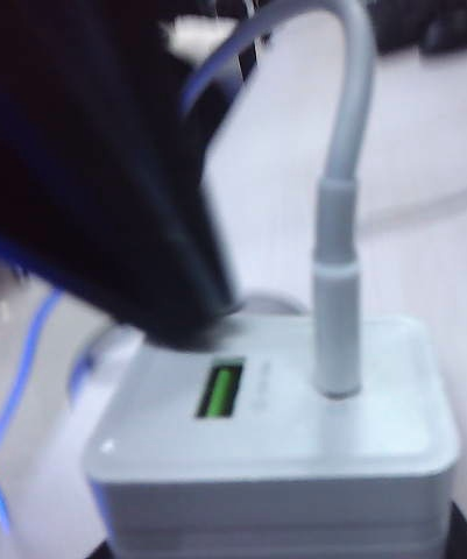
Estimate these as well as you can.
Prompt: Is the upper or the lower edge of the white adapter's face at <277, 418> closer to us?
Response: the lower edge

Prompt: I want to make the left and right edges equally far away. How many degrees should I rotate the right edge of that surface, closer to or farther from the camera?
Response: turn it 6° farther from the camera

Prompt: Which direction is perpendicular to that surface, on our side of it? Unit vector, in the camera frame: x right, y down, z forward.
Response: (-0.12, -0.81, -0.58)

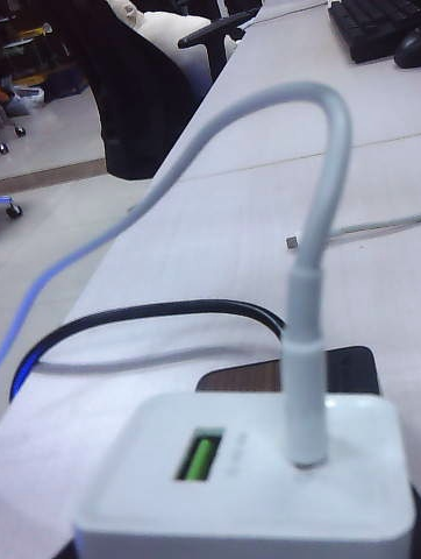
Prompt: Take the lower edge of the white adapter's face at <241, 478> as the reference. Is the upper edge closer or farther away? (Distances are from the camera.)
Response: farther away

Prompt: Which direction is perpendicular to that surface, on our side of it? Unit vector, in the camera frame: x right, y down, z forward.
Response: (-0.10, -0.88, -0.46)

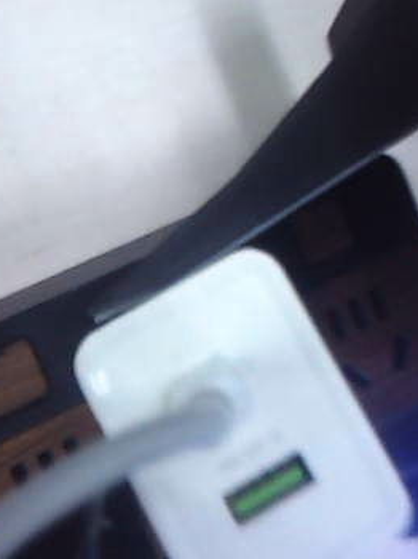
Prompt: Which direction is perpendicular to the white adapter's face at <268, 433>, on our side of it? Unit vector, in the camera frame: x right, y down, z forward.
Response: (0.12, 0.03, -0.99)

